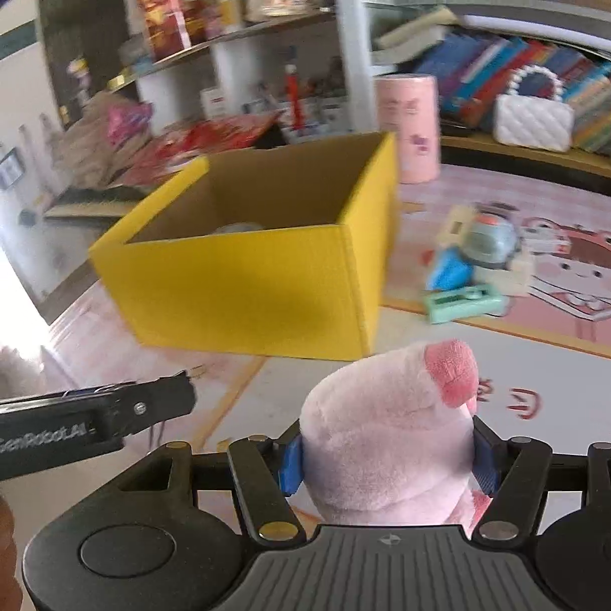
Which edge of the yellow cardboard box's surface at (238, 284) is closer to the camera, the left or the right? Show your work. Normal (right, down, forward): [-0.28, 0.67, -0.69]
Result: right
